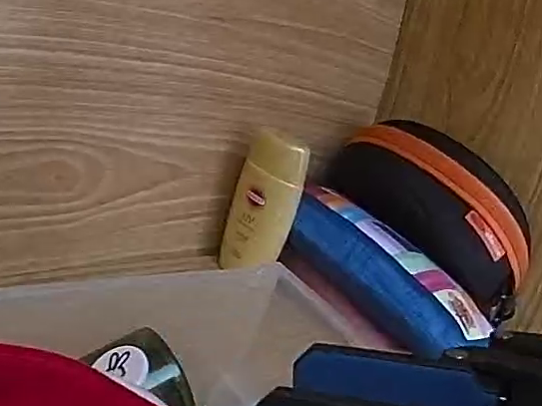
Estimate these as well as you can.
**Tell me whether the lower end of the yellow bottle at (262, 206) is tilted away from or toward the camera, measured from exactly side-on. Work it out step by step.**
Ends: lower (238, 275); upper (285, 137)
Axis, upper to lower (right, down, forward): x=-0.34, y=0.89, z=0.30
Result: away

